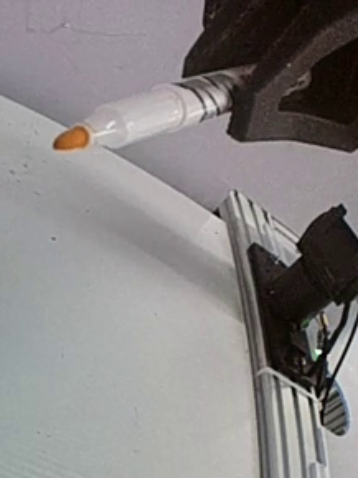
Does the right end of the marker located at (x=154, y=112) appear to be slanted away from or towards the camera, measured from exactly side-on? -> Away
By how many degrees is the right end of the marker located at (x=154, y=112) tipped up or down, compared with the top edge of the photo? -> 18 degrees up
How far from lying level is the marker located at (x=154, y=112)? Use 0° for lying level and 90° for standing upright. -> 13 degrees
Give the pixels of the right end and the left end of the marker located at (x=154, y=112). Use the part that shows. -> (x=257, y=81) and (x=54, y=147)
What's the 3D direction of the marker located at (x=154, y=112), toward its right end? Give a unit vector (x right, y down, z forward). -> x=0.57, y=-0.33, z=0.75
